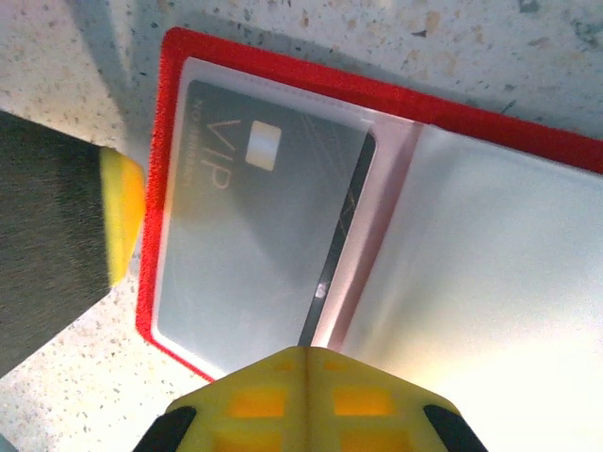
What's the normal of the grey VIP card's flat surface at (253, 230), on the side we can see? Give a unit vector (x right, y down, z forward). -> [-0.47, 0.23, -0.85]
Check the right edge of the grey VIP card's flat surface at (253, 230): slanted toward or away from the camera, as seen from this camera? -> toward the camera
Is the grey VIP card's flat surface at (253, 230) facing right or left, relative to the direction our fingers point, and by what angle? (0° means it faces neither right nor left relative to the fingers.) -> left by 28°
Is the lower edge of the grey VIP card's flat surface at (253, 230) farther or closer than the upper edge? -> farther
